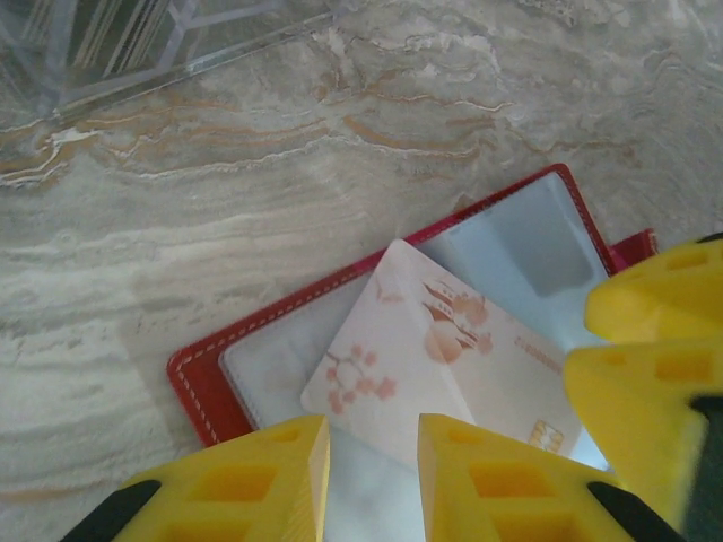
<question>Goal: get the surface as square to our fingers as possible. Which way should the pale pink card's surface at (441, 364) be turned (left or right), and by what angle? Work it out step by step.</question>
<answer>Normal (right, down, forward): [0.29, -0.11, -0.95]
Fingers: [0.02, -0.43, 0.90]
Result: turn it left by 21 deg</answer>
